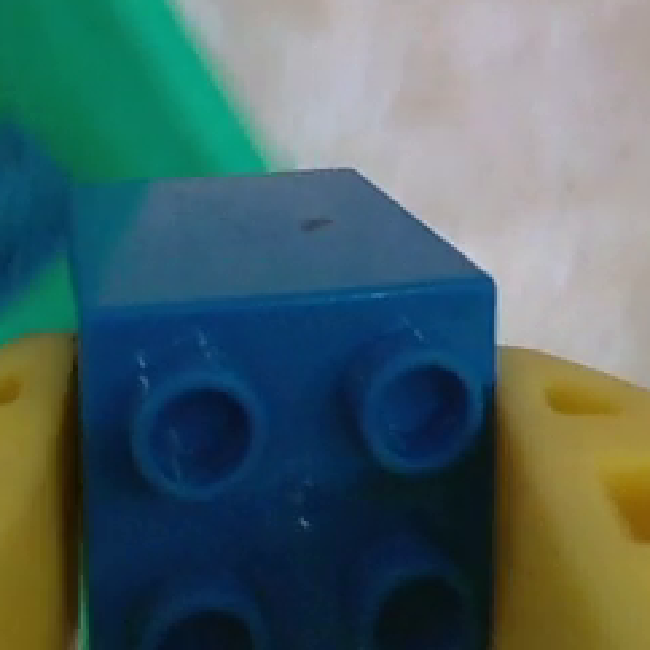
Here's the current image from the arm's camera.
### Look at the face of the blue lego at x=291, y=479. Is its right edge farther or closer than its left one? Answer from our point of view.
farther

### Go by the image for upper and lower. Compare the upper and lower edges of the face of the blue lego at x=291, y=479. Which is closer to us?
upper

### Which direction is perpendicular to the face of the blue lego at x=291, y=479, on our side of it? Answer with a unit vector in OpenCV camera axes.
[0.21, 0.33, -0.92]

